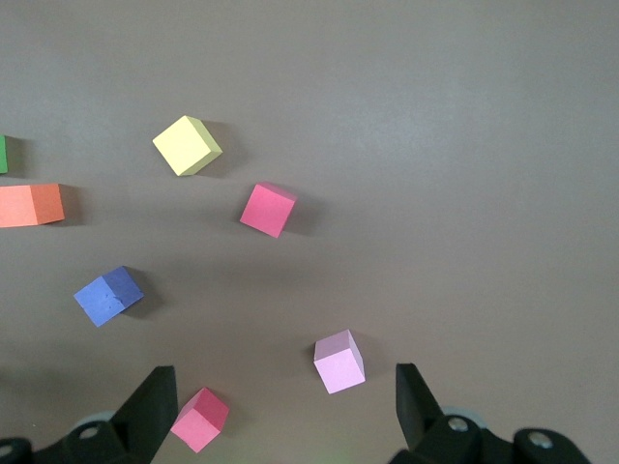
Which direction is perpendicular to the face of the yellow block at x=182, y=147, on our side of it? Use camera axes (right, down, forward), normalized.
[-0.06, 0.18, -0.98]

